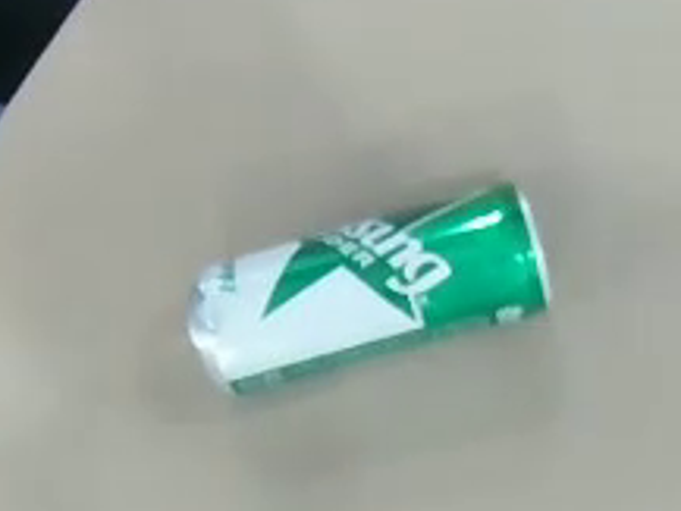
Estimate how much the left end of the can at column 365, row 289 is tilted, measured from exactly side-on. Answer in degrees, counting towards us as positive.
-6
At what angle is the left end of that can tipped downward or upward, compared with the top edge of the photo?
Downward by 15 deg
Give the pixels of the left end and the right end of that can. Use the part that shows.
column 191, row 336 and column 539, row 245
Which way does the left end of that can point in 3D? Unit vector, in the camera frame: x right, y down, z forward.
[-0.96, 0.26, 0.11]
